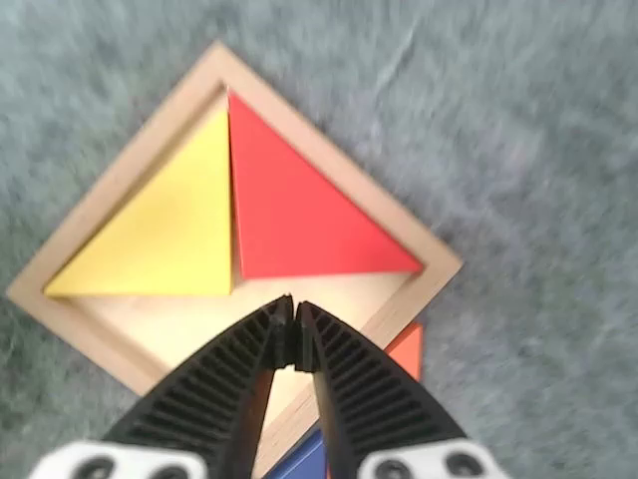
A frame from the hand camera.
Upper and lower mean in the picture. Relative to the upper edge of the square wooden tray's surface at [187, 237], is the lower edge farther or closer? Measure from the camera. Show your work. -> Normal (right, down, forward): [0.05, 0.16, -0.99]
Result: farther
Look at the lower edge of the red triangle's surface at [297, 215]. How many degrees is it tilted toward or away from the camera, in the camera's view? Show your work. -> Normal (right, down, forward): [0.04, 0.17, -0.98]
Result: away by 7 degrees
